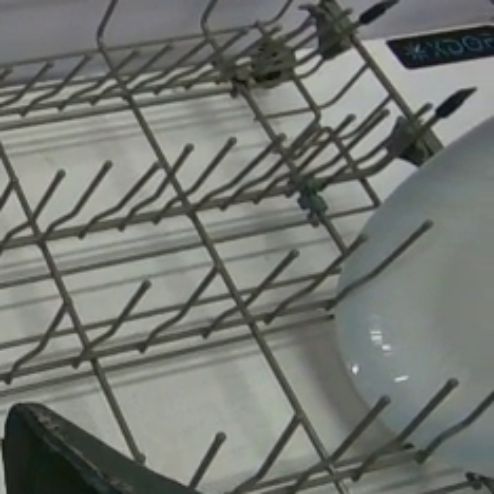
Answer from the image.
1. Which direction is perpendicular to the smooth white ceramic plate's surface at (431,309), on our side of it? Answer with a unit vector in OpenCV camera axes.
[-0.48, 0.05, -0.88]
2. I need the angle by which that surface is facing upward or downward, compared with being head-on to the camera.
6° downward
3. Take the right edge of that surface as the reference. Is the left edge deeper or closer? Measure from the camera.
Deeper
